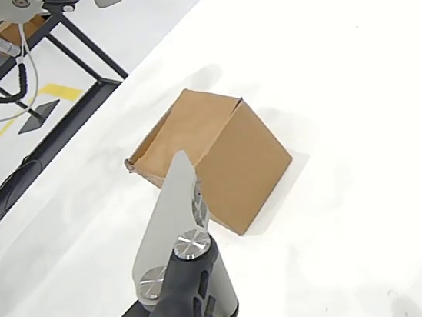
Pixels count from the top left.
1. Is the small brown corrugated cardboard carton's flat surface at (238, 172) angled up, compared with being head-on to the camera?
no
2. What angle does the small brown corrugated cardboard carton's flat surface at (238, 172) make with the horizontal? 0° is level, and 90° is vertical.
89 degrees
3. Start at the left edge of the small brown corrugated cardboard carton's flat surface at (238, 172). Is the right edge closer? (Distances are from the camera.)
no
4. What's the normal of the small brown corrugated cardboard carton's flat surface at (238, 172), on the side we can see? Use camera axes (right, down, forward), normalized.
(0.55, 0.24, -0.80)
